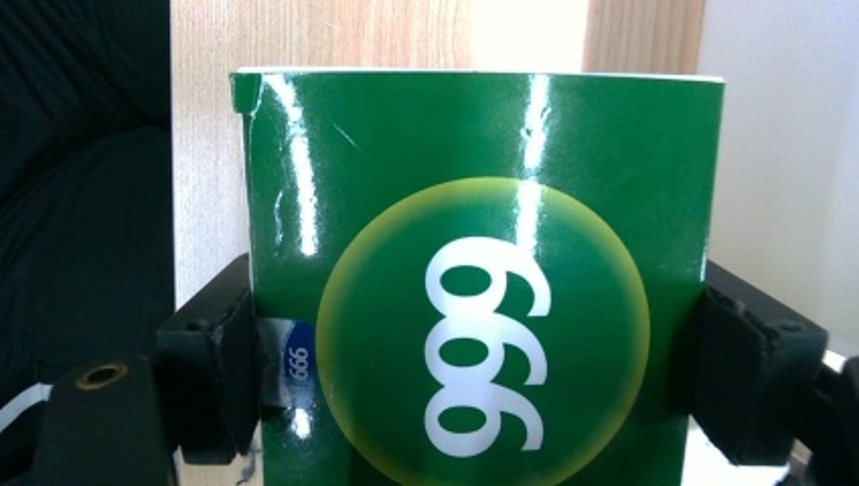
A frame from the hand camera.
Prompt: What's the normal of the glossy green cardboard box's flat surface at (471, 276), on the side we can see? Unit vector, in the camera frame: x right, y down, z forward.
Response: x=0.02, y=0.18, z=-0.98

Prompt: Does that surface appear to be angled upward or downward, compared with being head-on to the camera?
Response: down

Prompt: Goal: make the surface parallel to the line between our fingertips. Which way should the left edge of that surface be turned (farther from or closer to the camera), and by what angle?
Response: turn it 1 degree farther from the camera

